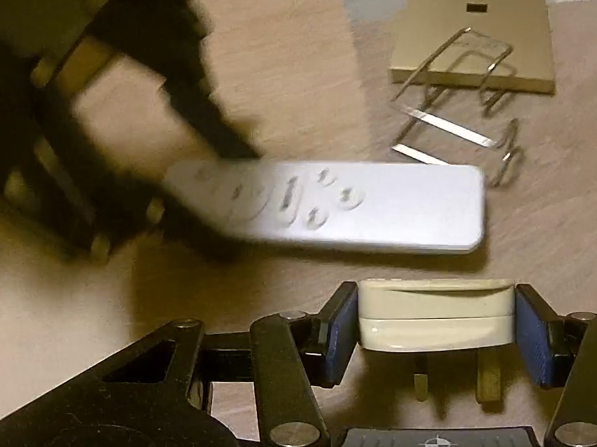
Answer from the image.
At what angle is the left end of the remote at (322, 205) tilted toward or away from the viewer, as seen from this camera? away by 24 degrees
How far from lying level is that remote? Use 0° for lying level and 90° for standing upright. 5 degrees
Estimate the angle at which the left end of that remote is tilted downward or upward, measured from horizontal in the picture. up by 5 degrees
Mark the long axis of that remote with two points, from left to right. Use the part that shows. (162, 189) and (484, 218)
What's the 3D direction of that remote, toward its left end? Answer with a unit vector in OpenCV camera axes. [-0.91, -0.09, 0.40]
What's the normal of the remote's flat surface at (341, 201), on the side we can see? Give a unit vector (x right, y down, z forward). [-0.32, -0.45, -0.84]
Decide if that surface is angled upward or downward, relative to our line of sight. up
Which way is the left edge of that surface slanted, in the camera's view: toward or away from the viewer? away
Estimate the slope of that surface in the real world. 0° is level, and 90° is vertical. 6 degrees
